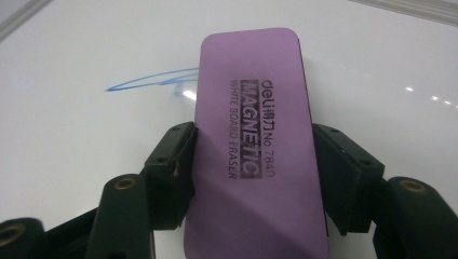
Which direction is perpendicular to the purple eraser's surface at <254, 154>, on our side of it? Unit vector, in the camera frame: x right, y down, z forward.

[-0.13, -0.36, -0.92]

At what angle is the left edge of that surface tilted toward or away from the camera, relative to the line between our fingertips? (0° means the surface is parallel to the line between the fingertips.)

away from the camera by 8°

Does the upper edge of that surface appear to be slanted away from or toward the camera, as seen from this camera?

away from the camera

